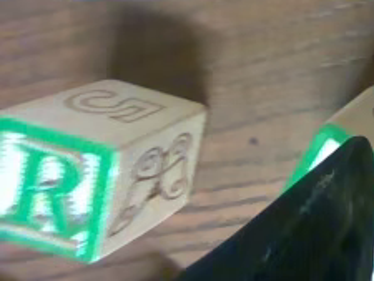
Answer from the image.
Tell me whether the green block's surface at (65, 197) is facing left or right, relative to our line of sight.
left
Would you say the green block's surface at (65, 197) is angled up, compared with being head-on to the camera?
no
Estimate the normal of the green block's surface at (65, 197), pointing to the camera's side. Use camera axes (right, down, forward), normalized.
[-0.55, 0.28, -0.79]
